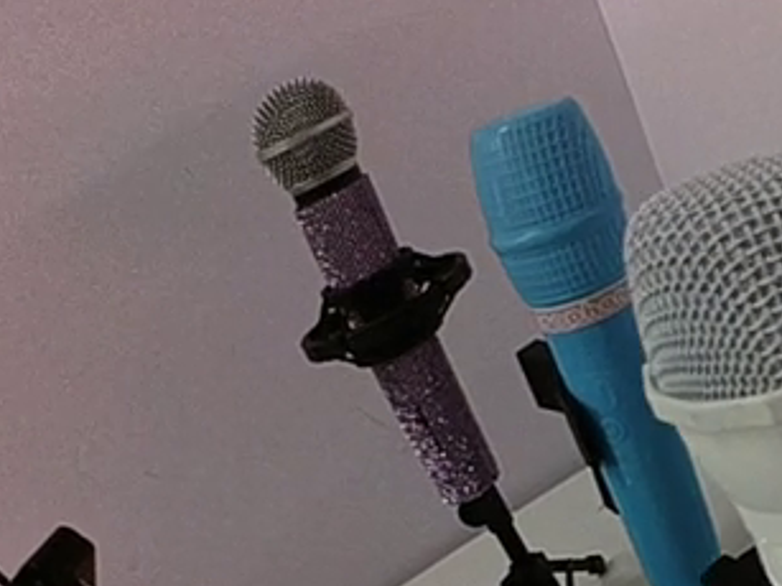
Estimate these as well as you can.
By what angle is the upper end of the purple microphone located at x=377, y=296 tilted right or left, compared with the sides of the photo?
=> Left by 26 deg.
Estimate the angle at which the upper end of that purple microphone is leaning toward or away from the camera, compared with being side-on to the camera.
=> Toward the camera by 13 deg.
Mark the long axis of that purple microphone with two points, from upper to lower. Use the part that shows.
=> x=282, y=85 and x=482, y=500
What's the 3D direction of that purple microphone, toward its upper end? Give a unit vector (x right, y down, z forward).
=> (-0.44, -0.87, -0.22)
